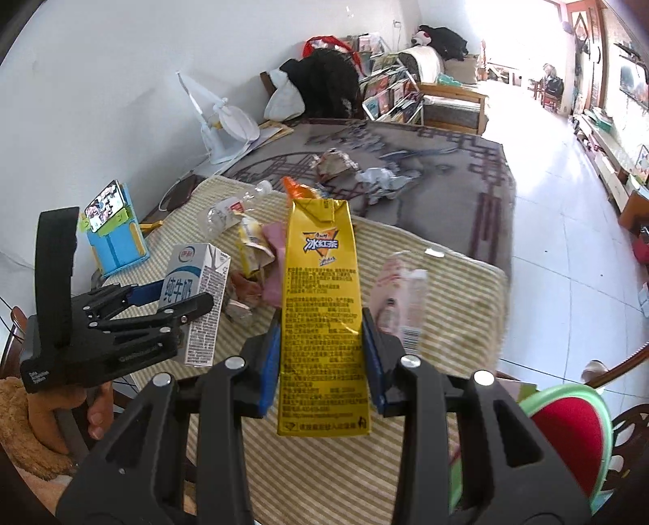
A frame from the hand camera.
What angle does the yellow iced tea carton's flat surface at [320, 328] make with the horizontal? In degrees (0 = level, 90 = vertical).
15°
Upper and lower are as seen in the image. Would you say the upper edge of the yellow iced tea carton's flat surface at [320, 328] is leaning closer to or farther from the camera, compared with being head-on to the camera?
Farther
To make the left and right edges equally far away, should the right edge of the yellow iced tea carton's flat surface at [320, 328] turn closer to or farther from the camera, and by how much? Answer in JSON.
{"turn": "none", "degrees": 0}
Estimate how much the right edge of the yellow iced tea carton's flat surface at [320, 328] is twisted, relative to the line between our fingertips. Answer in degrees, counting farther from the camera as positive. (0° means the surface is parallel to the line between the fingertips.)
0
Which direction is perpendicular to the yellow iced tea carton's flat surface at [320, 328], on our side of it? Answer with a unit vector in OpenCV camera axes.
[0.02, -0.51, -0.86]
